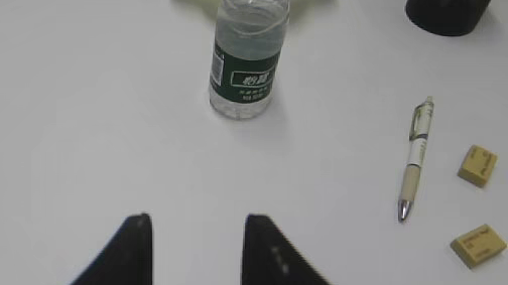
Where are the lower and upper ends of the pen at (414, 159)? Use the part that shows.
(403, 222) and (426, 96)
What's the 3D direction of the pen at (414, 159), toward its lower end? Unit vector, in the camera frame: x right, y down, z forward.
(-0.33, 0.71, -0.62)
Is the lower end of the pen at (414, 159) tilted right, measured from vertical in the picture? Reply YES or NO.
NO
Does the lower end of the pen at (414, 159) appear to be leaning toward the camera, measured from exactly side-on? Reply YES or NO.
YES
